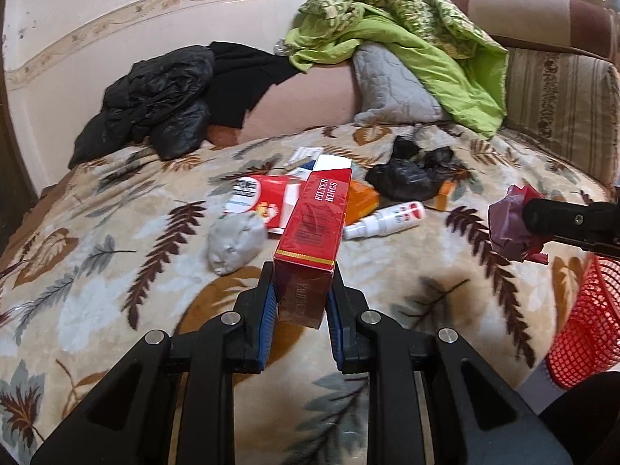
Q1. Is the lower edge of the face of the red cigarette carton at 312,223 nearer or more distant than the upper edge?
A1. Nearer.

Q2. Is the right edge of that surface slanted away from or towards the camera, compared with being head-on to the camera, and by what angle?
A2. 9° away from the camera.

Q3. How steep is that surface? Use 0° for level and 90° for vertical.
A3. 11°.

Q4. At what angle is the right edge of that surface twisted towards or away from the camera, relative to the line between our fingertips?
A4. 4° away from the camera.

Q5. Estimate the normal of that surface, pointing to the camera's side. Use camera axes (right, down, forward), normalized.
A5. [0.10, -0.70, -0.71]

